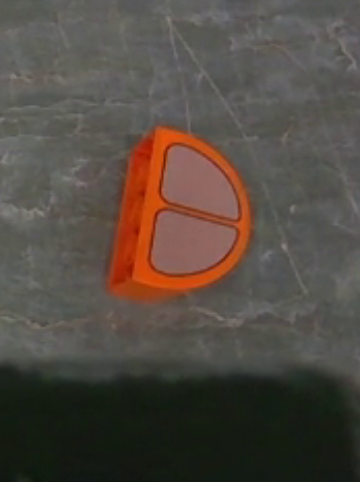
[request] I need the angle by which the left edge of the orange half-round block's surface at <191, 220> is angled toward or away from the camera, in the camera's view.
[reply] toward the camera by 22°
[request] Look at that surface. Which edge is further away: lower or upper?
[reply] the upper edge
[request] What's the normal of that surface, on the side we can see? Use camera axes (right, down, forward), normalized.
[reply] [0.36, -0.22, -0.91]
